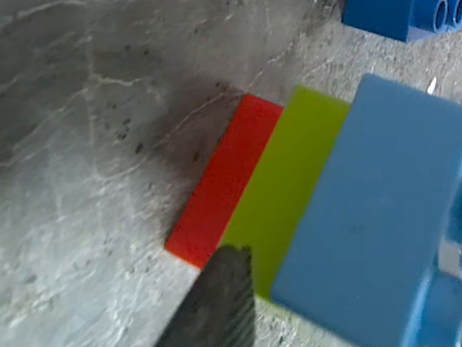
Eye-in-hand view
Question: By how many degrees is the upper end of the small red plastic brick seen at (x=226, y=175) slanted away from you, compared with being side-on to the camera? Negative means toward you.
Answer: 8

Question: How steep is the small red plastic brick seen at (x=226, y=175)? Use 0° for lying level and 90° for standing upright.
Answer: 1°

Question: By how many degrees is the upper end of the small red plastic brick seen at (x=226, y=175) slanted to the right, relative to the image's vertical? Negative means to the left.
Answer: 27

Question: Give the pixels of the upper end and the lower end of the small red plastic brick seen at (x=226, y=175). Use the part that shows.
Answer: (x=266, y=98) and (x=182, y=260)

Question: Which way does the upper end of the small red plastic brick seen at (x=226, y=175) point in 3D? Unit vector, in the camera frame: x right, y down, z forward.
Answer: x=0.47, y=-0.87, z=0.14

